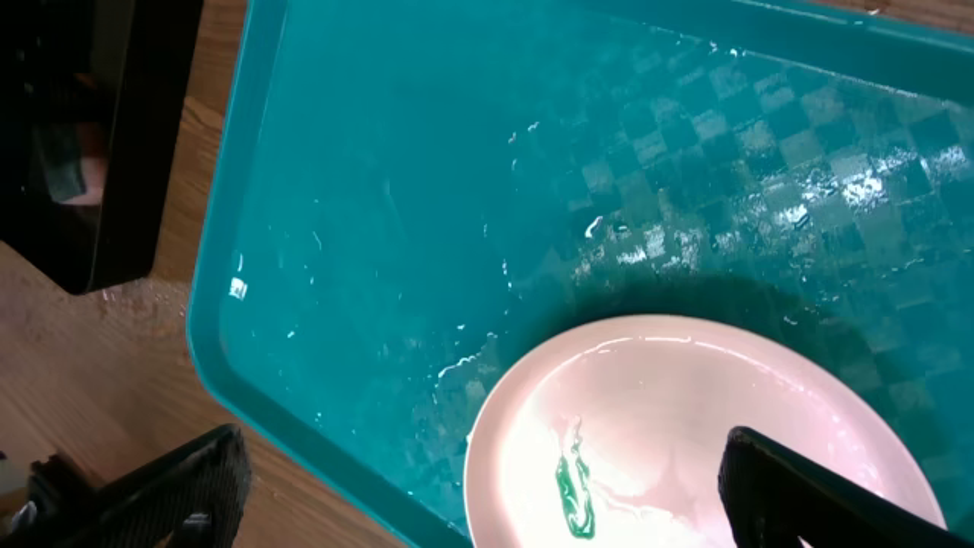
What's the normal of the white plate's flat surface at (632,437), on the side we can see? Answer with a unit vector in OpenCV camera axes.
(-0.39, 0.14, -0.91)

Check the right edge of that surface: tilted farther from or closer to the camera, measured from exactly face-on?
Closer

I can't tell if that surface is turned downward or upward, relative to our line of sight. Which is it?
Down

